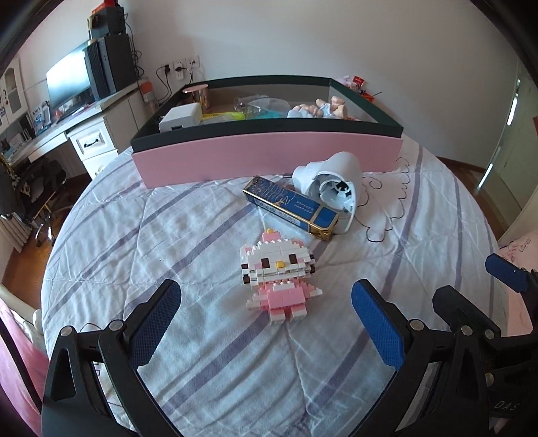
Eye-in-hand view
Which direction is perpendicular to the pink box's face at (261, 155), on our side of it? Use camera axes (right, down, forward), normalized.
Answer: [0.10, 0.74, -0.66]
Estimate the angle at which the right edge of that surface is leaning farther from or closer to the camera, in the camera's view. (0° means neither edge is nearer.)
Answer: 5 degrees farther from the camera.
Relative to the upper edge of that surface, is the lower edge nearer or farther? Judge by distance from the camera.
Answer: Farther.
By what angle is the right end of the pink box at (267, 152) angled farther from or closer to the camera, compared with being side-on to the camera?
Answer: 5 degrees farther from the camera.
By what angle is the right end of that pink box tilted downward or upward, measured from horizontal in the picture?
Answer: 6 degrees upward.
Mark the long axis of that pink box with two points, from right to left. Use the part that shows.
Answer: (402, 149) and (134, 176)
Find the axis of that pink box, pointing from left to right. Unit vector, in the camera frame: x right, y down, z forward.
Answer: [0.99, -0.11, 0.02]
